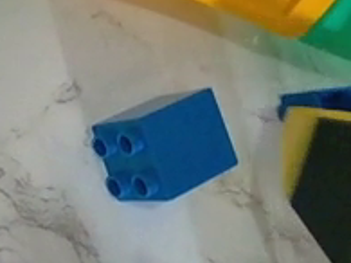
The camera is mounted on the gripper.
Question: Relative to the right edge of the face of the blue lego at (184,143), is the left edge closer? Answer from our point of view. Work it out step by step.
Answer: Normal (right, down, forward): [0.64, -0.10, -0.76]
Result: Yes.

